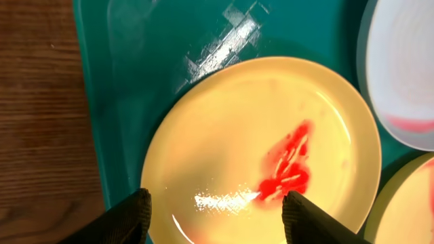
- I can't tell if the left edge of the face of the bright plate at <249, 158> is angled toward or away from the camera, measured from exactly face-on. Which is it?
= toward
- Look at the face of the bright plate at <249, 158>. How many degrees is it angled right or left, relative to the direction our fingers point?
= 10 degrees right
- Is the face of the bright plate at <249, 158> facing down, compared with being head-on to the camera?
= yes
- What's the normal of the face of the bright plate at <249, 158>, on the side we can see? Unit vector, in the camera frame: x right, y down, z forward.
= x=0.17, y=0.21, z=-0.96
